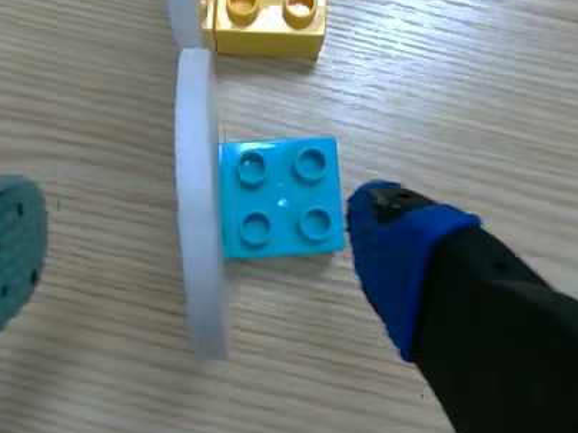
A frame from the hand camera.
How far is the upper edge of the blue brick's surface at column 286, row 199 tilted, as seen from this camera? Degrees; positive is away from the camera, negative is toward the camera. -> -1
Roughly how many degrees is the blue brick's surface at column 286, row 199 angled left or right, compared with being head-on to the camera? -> Right by 6 degrees.
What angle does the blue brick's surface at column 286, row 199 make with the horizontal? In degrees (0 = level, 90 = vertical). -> 7 degrees.
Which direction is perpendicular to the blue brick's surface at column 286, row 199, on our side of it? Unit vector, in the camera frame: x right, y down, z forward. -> (0.10, 0.04, -0.99)
